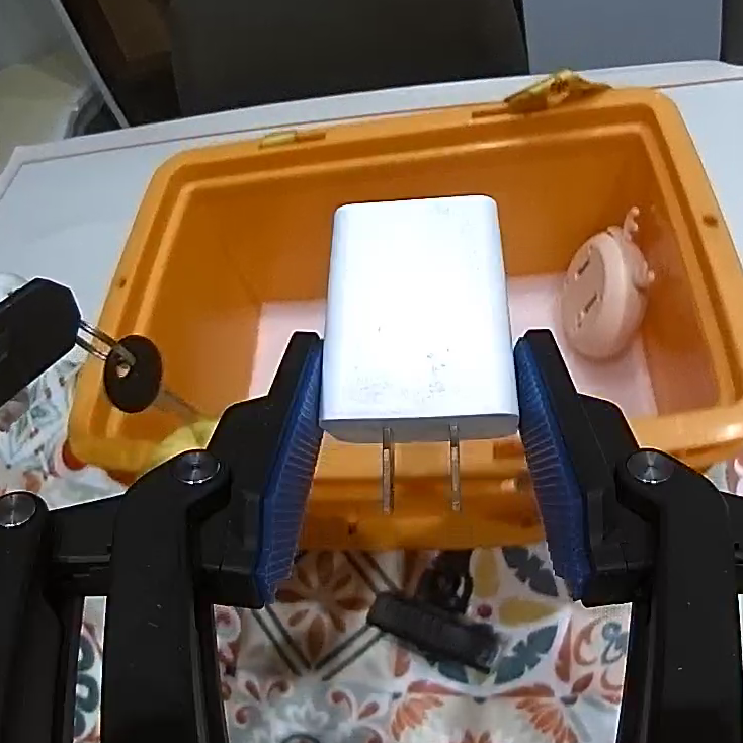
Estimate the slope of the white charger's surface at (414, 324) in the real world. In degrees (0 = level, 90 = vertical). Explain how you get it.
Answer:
Normal (right, down, forward): [-0.11, -0.30, -0.95]
Up: [-0.25, -0.45, -0.86]
Result: 13°
